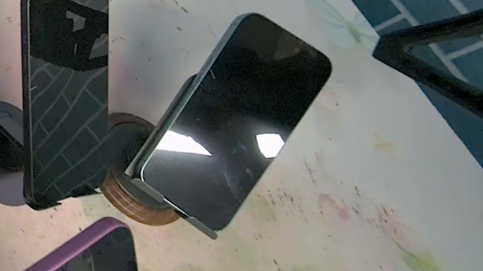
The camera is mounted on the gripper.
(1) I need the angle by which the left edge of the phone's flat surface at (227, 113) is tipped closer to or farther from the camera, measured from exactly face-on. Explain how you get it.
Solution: Normal (right, down, forward): x=0.52, y=0.22, z=-0.82
Result: 31° closer to the camera
